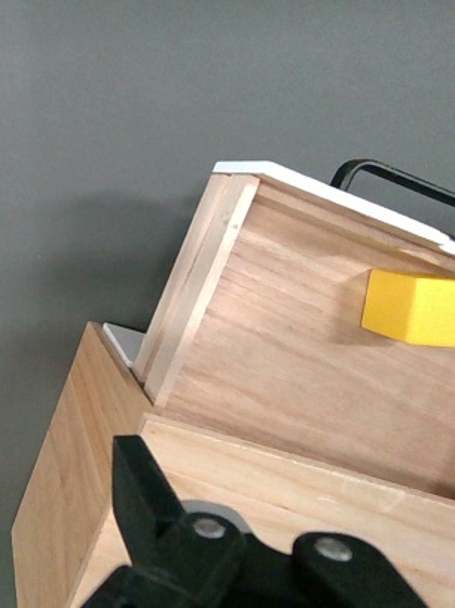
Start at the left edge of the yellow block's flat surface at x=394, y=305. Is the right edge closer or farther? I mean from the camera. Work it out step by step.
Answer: Normal (right, down, forward): (-0.79, -0.03, -0.61)
Result: Closer.
